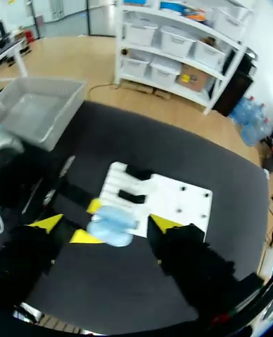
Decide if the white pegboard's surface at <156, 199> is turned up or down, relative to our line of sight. Up.
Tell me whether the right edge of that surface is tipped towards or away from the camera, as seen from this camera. Away from the camera.
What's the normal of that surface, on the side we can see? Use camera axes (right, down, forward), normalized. x=0.17, y=-0.37, z=-0.91
